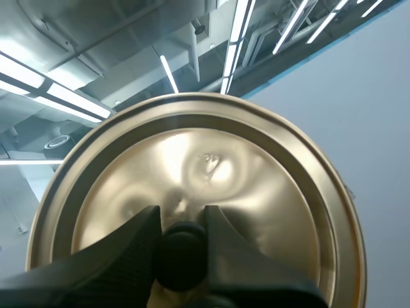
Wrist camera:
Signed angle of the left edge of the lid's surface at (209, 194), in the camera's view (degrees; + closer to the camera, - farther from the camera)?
-3

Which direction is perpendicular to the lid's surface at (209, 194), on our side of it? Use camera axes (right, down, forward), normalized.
x=-0.07, y=-0.18, z=-0.98

